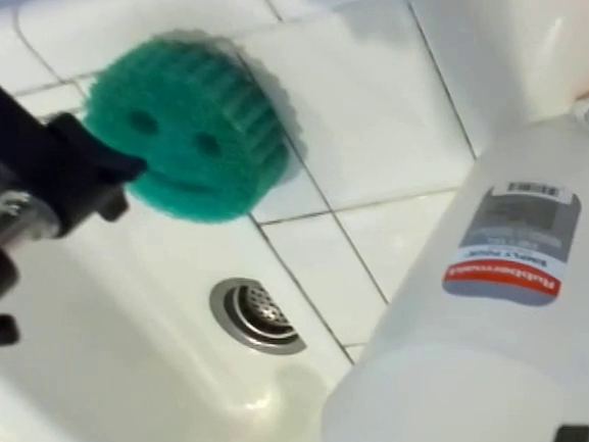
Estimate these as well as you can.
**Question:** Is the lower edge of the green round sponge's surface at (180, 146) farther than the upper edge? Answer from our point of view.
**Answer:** yes

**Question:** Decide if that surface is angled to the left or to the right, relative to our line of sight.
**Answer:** left

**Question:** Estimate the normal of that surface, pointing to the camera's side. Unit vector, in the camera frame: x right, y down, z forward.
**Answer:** x=-0.37, y=0.52, z=-0.77

